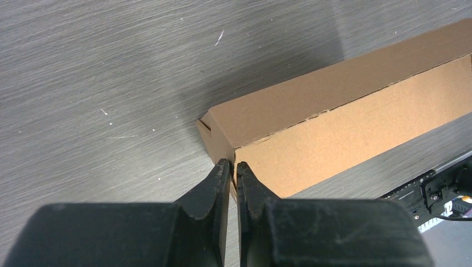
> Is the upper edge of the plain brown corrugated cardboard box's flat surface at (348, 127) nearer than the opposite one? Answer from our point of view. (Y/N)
Y
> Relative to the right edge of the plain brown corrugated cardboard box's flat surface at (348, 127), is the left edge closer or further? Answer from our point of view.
closer
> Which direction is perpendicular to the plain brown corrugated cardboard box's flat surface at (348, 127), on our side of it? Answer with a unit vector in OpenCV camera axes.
[0.28, 0.24, -0.93]
